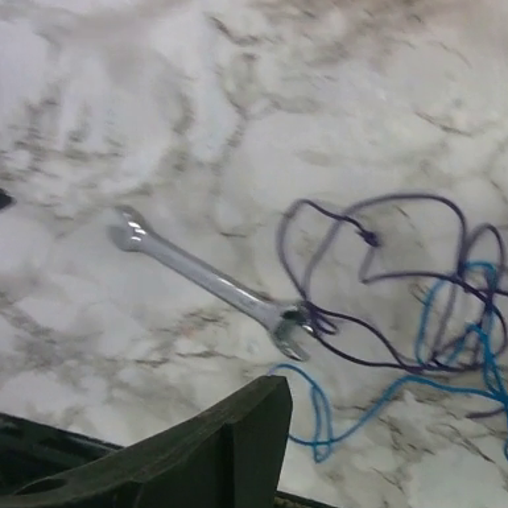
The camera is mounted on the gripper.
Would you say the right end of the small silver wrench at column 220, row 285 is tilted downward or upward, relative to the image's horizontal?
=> Down.
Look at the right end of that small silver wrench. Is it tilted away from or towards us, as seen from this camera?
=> Towards.
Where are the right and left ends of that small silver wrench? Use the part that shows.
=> column 318, row 341 and column 107, row 220
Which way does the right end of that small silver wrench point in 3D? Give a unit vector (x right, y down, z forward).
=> (0.71, 0.39, -0.59)
